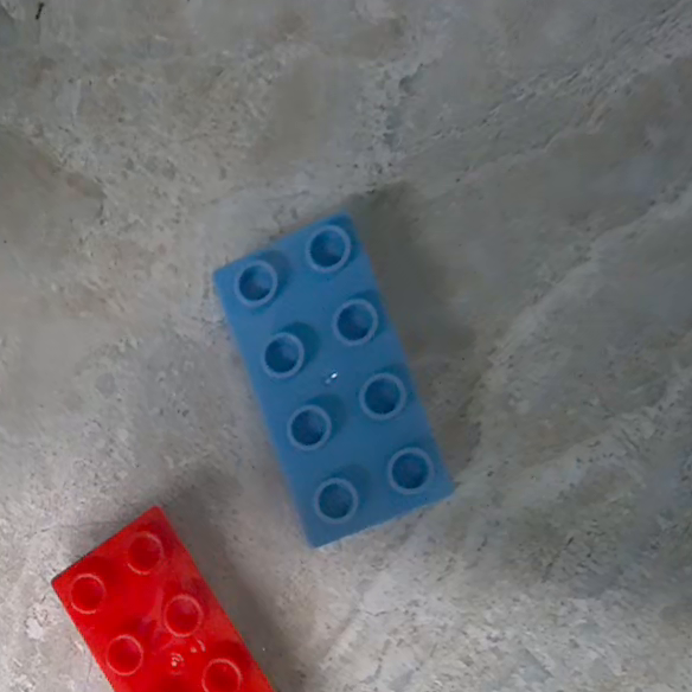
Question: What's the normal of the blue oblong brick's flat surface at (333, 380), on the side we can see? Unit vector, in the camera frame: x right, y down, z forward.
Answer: x=0.12, y=-0.18, z=-0.98

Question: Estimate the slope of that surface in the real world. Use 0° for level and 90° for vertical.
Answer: 1 degree

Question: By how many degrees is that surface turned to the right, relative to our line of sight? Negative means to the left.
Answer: 6

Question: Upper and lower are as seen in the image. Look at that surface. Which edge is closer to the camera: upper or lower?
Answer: Lower

